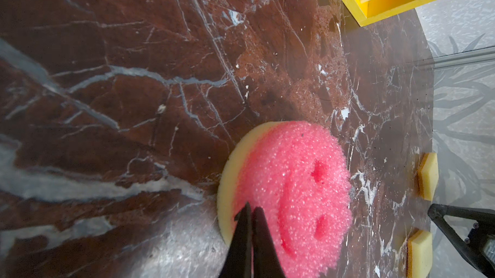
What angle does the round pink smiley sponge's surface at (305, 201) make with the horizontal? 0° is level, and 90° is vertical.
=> 4°
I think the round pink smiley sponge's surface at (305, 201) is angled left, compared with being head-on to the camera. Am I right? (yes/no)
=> No
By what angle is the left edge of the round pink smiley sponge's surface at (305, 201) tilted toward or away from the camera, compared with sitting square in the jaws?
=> 33° toward the camera
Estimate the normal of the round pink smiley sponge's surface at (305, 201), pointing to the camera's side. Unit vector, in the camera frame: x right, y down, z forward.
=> (0.54, 0.04, -0.84)
